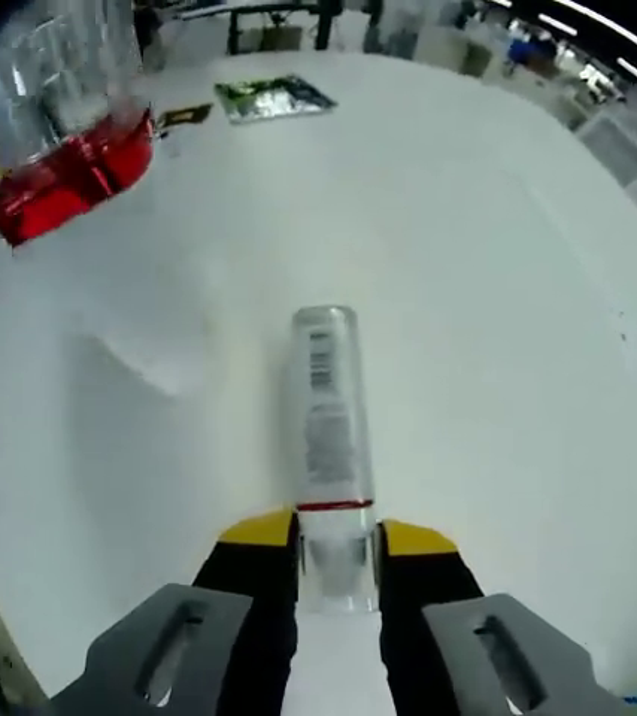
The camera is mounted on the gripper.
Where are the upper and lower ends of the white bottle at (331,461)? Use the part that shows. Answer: (319,306) and (345,614)
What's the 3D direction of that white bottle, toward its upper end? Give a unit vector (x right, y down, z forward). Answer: x=-0.06, y=-0.90, z=0.43
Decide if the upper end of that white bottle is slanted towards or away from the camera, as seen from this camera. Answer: Away
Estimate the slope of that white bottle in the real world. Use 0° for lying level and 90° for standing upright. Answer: 5°
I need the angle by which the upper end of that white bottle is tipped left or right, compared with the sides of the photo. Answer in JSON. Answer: {"direction": "left", "degrees": 5}
